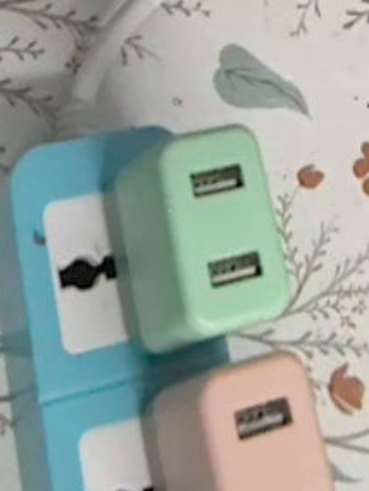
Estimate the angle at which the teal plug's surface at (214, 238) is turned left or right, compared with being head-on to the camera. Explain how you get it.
Normal (right, down, forward): (0.31, -0.12, -0.94)
Result: 19 degrees right
